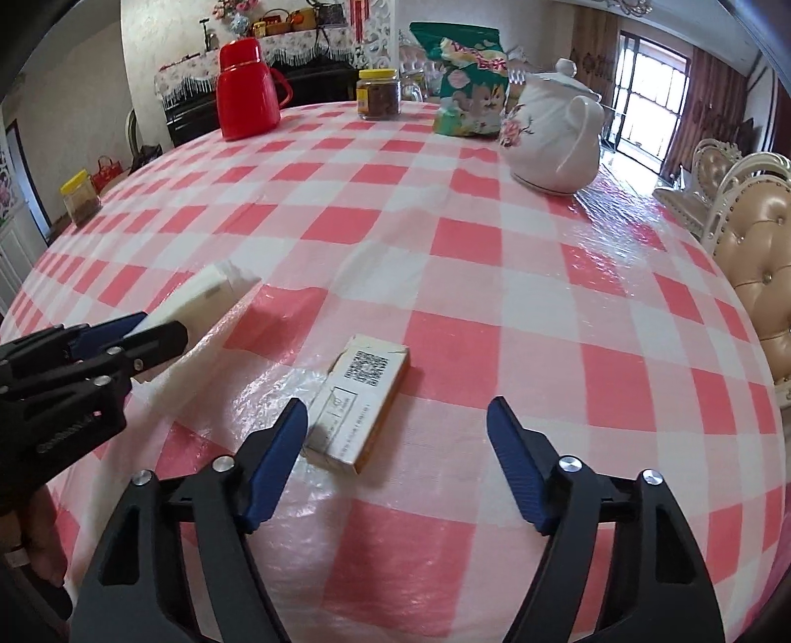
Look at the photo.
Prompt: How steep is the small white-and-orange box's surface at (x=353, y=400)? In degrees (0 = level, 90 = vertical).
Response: 1°

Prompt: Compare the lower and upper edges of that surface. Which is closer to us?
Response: lower

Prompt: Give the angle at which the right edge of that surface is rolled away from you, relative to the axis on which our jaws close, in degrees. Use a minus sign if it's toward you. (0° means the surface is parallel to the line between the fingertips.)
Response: 0

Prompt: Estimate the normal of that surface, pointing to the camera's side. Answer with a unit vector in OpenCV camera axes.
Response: [-0.01, -0.65, -0.76]

